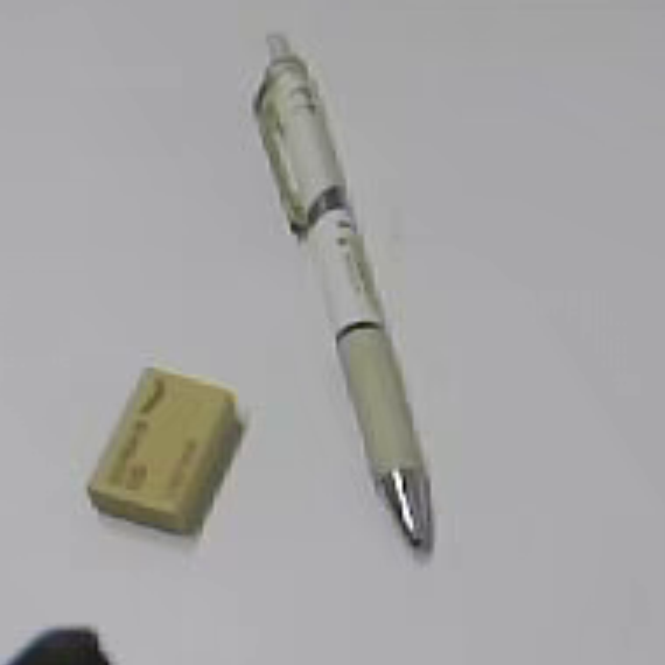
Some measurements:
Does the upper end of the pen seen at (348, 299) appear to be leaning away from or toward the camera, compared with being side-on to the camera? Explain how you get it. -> Ends: upper (268, 39); lower (427, 551)
Axis, lower to upper (right, down, forward): x=-0.24, y=-0.80, z=0.55
Result: Away.
